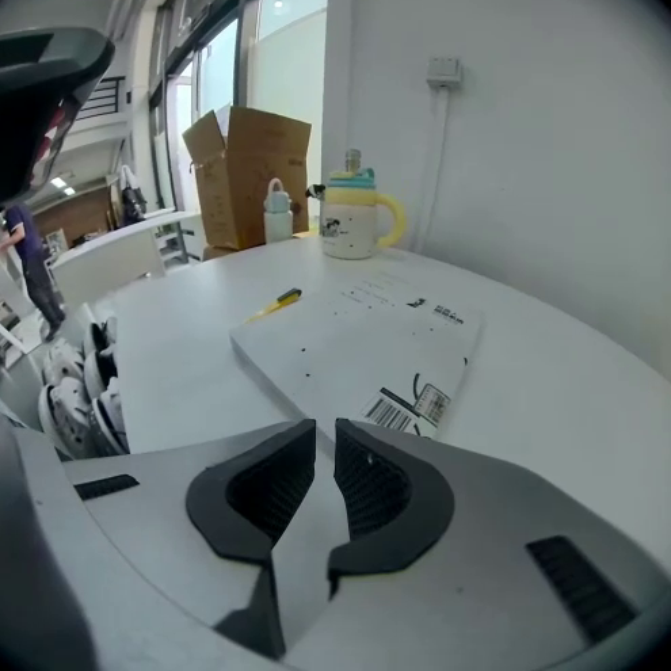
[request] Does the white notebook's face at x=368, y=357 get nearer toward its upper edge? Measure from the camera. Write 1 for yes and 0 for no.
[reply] 0
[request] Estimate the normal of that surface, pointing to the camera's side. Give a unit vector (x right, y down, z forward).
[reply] [0.06, -0.77, -0.64]
